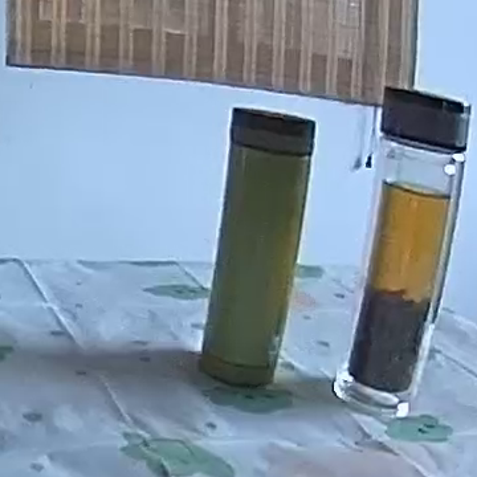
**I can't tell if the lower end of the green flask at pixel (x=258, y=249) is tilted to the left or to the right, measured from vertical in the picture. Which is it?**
Left

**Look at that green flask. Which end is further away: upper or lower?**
Lower

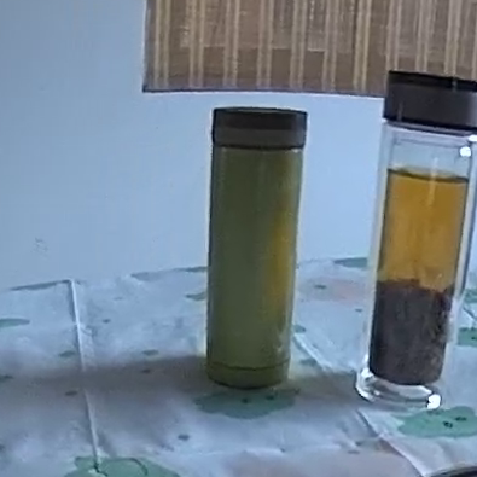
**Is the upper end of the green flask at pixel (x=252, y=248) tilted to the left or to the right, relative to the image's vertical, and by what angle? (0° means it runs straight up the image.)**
1 degree right

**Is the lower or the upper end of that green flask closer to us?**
Upper

